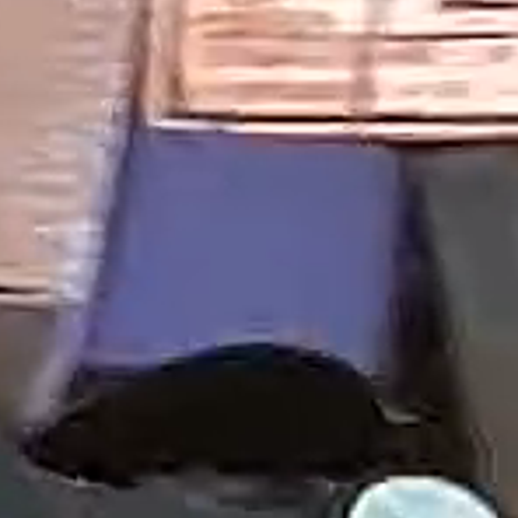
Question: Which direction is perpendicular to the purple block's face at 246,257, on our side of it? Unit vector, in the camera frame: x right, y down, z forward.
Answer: x=0.16, y=-0.58, z=-0.79

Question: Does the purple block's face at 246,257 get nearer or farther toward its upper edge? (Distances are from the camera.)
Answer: Farther

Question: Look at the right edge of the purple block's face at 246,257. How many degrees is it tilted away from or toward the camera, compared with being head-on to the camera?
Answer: 11 deg away

